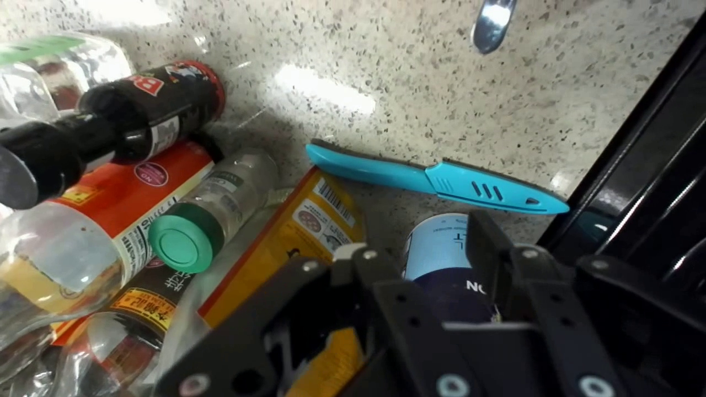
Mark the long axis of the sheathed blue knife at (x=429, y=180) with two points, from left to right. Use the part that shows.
(x=304, y=155) and (x=569, y=207)
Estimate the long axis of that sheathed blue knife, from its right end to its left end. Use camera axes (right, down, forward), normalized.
[-0.98, -0.20, 0.09]
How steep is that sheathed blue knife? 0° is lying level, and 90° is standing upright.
2 degrees
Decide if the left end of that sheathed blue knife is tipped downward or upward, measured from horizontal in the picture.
upward
